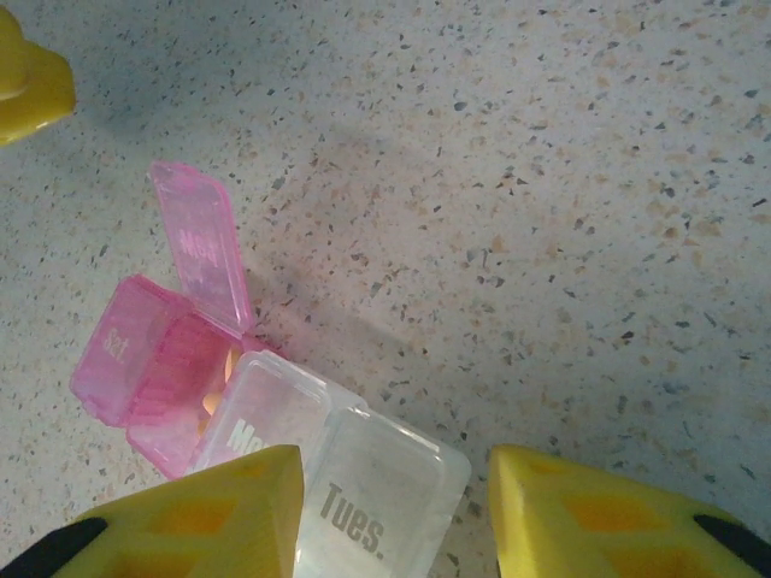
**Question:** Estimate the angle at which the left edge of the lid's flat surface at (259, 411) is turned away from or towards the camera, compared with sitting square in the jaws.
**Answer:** away by 23°

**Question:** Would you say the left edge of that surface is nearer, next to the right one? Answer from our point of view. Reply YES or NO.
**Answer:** NO

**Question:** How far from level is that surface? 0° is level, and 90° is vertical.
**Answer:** 1°

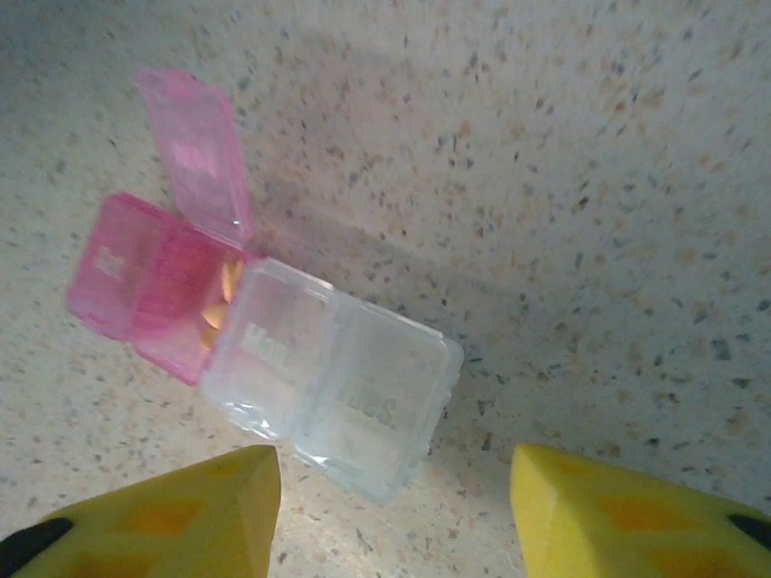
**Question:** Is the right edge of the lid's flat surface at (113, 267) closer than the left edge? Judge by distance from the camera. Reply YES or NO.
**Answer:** YES

